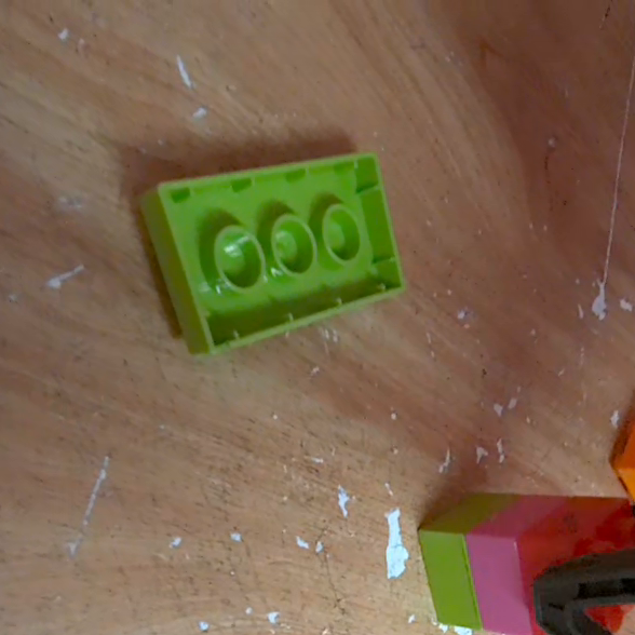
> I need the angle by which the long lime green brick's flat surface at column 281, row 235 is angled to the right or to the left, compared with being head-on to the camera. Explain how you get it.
Normal (right, down, forward): (0.64, -0.10, -0.76)
Result: 38 degrees right.
